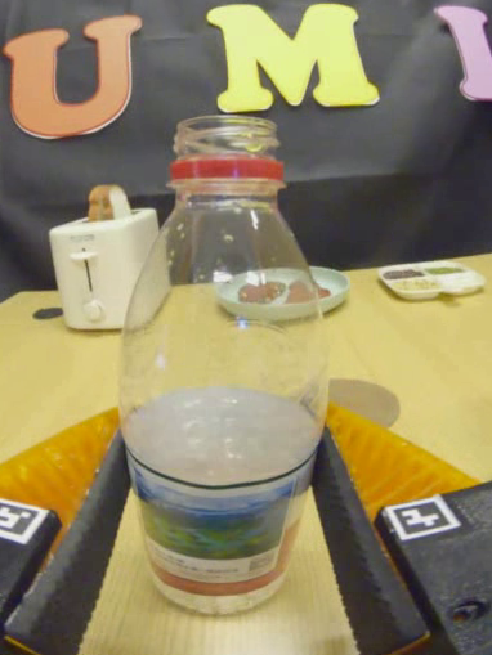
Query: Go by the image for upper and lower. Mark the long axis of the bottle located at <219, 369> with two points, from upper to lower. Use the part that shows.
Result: <235, 117> and <201, 613>
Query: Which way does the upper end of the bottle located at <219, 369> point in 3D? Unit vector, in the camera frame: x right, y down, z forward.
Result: [0.06, -0.99, -0.13]
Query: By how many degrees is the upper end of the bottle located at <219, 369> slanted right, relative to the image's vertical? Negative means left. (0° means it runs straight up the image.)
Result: 4
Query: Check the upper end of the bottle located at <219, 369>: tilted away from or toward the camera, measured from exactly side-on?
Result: Toward
